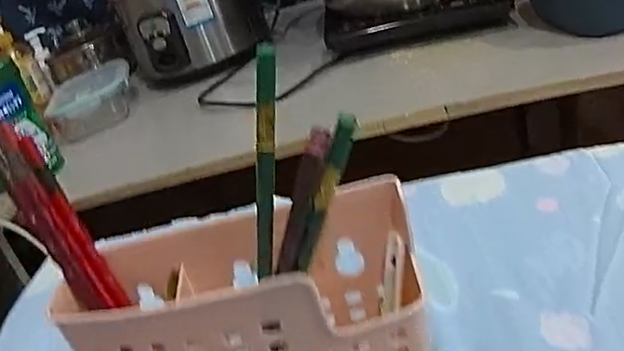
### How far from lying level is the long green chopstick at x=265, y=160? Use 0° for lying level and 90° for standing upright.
72°

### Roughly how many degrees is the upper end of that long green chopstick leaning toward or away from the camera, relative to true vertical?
toward the camera by 3°

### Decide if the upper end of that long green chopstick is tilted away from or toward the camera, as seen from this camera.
toward the camera

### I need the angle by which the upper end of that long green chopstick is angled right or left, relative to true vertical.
right by 17°

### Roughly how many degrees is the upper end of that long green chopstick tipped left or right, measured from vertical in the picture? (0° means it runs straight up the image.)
0°

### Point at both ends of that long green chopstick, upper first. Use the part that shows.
x=266, y=42 and x=265, y=278

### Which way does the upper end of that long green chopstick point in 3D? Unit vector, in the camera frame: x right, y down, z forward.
[0.05, -0.88, -0.47]

